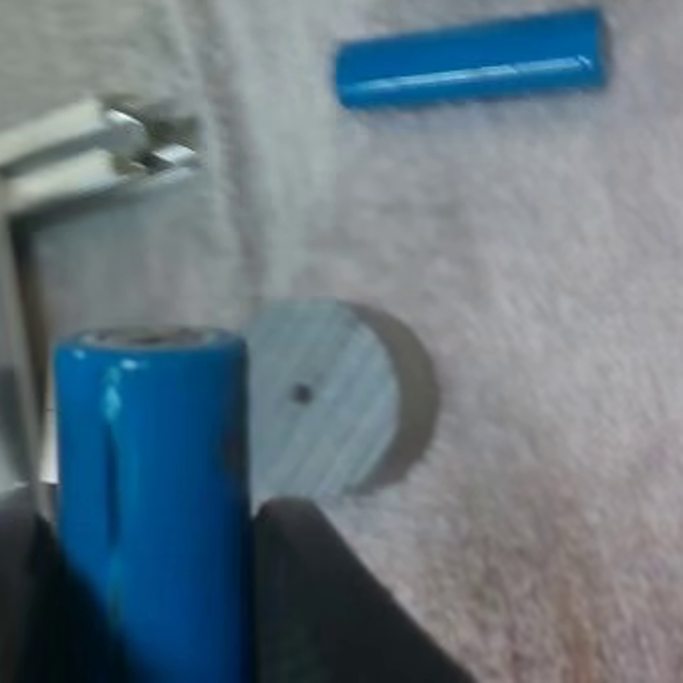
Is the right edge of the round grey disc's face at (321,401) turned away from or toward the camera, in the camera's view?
Toward

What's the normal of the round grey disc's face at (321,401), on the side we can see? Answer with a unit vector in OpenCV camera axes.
(-0.39, -0.01, -0.92)

